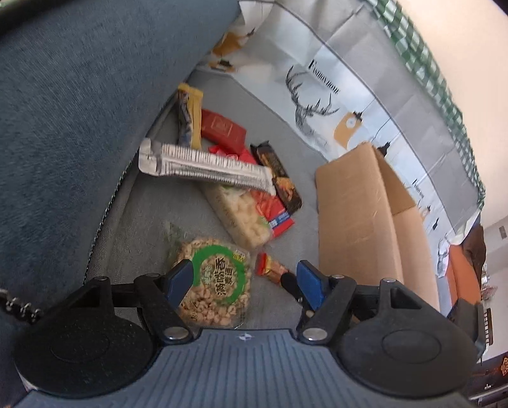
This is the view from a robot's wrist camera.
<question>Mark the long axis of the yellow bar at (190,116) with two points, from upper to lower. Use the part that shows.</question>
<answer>(190,83) and (190,150)</answer>
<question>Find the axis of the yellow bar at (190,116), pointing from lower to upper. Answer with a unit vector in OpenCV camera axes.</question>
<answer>[-0.13, -0.94, 0.31]</answer>
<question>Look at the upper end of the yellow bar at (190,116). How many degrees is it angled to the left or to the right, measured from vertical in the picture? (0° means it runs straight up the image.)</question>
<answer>1 deg right</answer>
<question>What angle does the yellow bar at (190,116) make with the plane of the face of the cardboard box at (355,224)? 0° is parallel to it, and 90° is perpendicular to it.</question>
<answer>21 deg</answer>
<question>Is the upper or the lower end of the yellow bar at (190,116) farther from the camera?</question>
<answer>upper</answer>
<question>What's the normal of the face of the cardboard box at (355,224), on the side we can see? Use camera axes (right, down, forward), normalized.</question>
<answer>[-0.79, -0.42, -0.45]</answer>
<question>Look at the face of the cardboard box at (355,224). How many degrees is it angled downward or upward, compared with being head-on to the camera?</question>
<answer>26 deg up</answer>
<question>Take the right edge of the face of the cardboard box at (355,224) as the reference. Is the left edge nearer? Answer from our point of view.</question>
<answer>no</answer>
